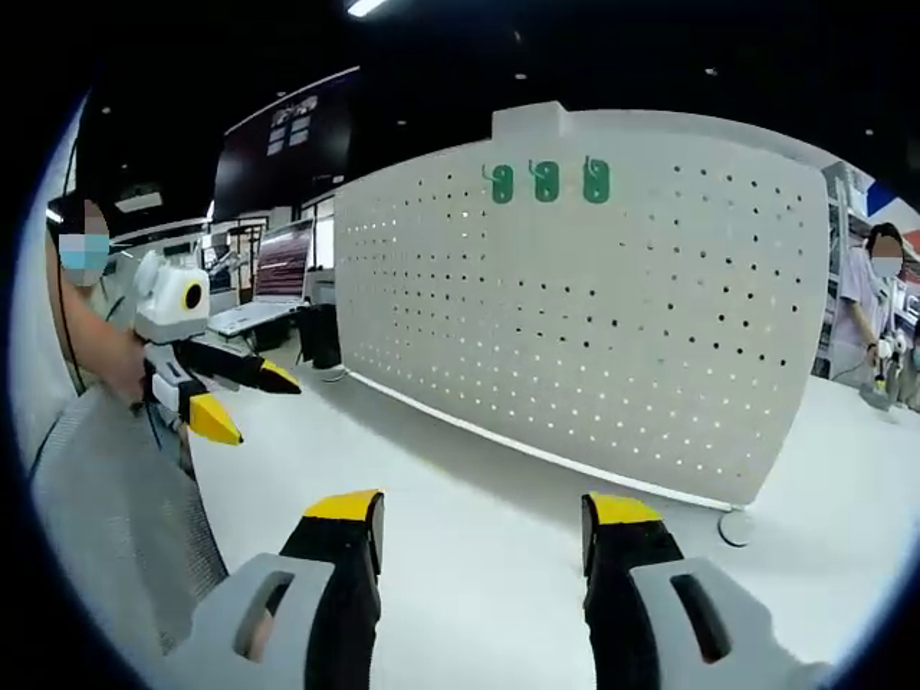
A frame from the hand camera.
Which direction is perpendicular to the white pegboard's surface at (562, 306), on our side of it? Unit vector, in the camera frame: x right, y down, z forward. x=-0.62, y=0.23, z=-0.75
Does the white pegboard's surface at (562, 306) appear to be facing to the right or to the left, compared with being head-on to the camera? left
